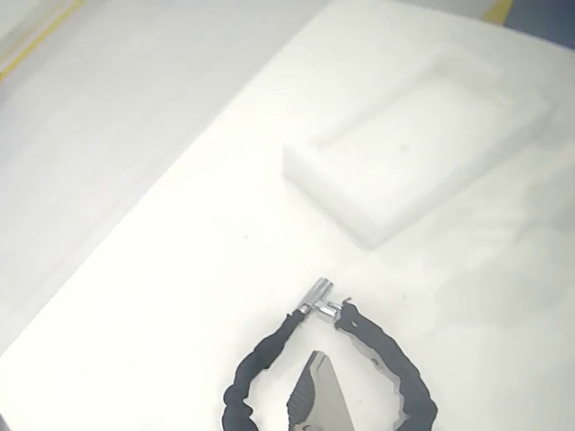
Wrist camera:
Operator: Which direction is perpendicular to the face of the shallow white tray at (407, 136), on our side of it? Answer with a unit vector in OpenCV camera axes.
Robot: (-0.04, -0.59, -0.81)
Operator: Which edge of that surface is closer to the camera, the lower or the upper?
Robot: Lower.
